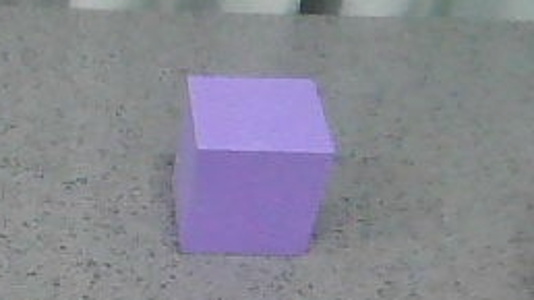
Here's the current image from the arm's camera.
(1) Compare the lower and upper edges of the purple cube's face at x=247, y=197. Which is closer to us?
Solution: upper
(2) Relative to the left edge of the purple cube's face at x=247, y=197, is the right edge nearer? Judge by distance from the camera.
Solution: no
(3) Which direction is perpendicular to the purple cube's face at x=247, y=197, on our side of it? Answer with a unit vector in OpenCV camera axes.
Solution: (0.14, 0.57, -0.81)
